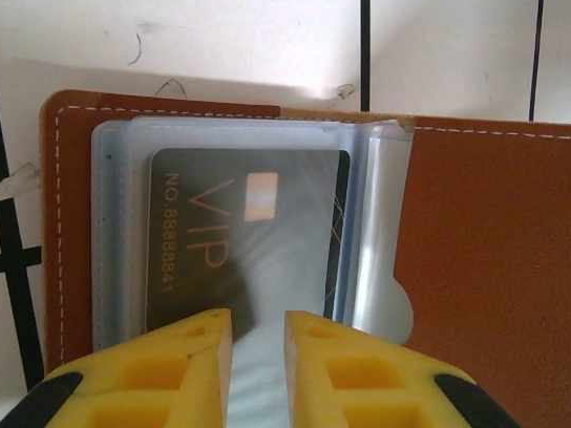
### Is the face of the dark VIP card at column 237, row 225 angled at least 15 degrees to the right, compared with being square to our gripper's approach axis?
Yes

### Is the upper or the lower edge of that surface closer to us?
The upper edge

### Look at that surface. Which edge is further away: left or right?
The right edge

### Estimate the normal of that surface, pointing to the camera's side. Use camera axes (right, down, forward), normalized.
x=0.61, y=0.28, z=-0.74

